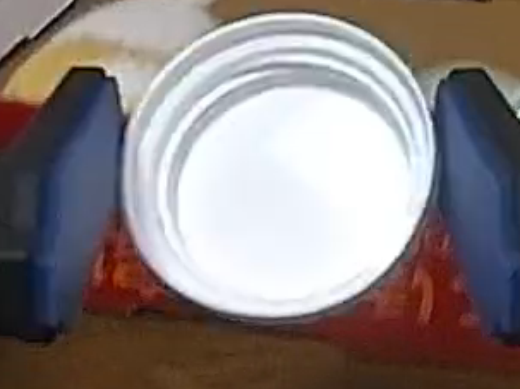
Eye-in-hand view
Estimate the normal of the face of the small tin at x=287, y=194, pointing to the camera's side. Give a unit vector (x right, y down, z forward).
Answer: x=-0.09, y=-0.36, z=-0.93
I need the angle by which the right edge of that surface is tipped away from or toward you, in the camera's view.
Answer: toward me by 4°
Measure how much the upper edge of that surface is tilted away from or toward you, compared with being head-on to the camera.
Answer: away from me by 21°
